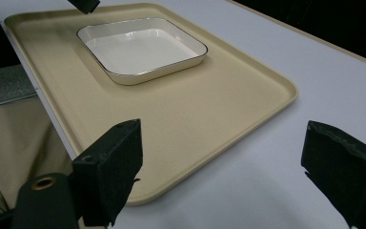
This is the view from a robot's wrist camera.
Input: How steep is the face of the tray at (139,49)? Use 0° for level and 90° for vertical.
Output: 1 deg
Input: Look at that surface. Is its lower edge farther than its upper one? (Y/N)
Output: N
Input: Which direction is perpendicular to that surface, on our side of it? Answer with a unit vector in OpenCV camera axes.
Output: (0.06, -0.70, -0.71)
